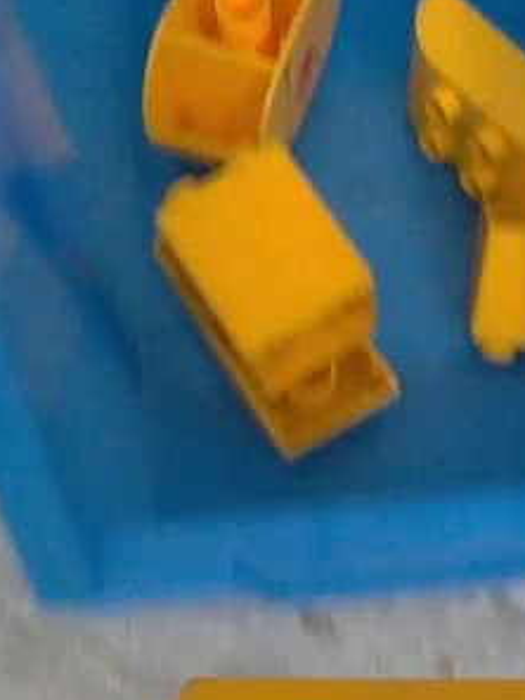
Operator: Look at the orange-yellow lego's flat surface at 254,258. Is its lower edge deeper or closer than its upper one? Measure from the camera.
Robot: Closer.
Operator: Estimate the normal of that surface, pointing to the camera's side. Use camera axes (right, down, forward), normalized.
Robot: x=-0.10, y=-0.36, z=-0.93
